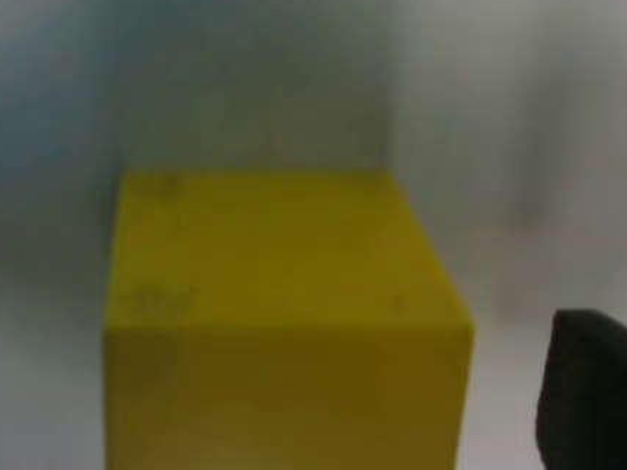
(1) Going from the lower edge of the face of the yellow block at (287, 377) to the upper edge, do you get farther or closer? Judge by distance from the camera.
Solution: closer
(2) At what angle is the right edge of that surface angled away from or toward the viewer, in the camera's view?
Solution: away from the viewer by 7°
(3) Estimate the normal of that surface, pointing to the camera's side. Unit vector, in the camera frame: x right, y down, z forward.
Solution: [0.14, 0.44, -0.89]
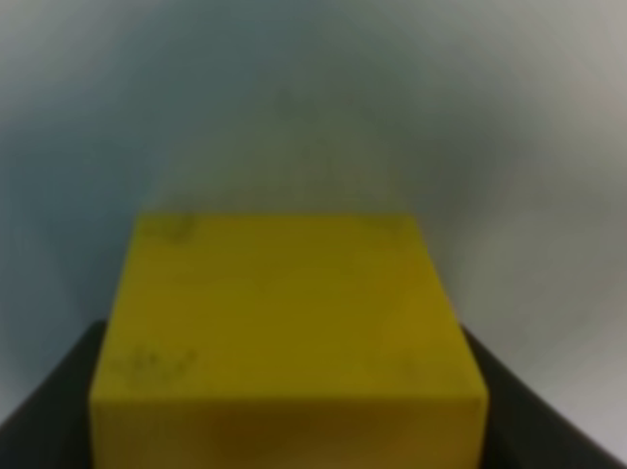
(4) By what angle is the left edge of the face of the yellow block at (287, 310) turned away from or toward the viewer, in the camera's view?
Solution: toward the viewer by 4°
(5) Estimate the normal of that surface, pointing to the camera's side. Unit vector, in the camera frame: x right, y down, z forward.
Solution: [0.06, -0.84, -0.54]
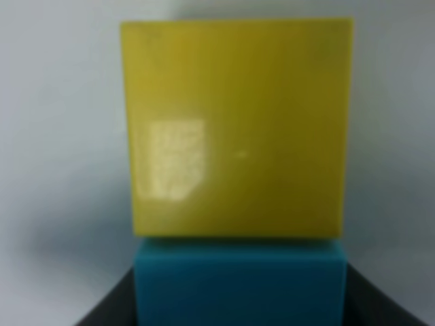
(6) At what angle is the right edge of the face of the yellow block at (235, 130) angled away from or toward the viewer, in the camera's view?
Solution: toward the viewer by 2°
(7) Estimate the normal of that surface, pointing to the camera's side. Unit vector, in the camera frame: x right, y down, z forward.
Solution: [-0.08, 0.23, -0.97]
